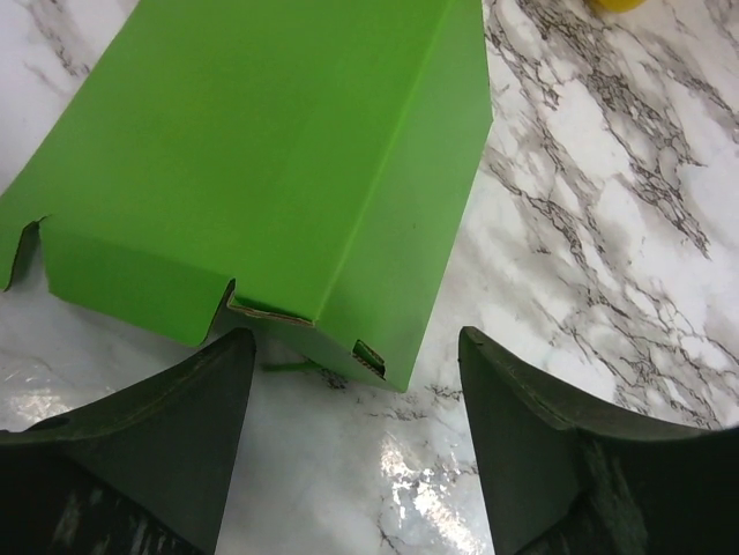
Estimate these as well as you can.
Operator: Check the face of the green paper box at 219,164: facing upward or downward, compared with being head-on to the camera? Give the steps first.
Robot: Normal (right, down, forward): [-0.28, -0.34, -0.90]
Result: Up.
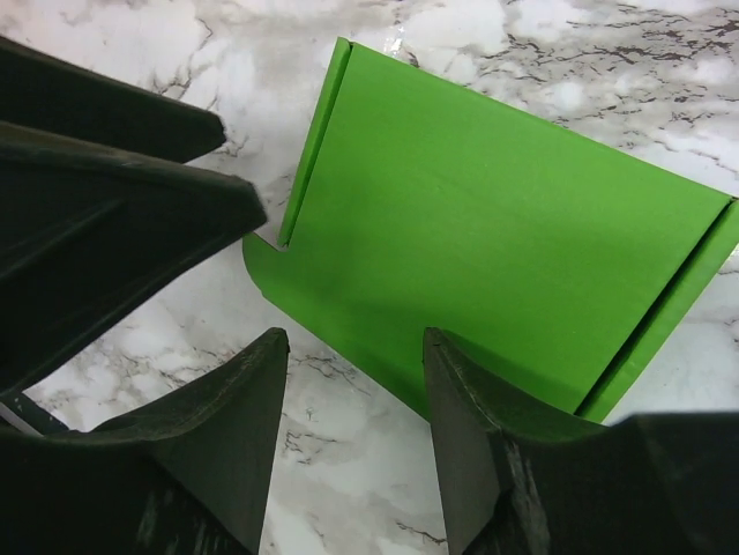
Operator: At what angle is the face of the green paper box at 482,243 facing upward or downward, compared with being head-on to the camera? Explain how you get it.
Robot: Normal (right, down, forward): [-0.53, 0.12, -0.84]
Result: Down by 3°.
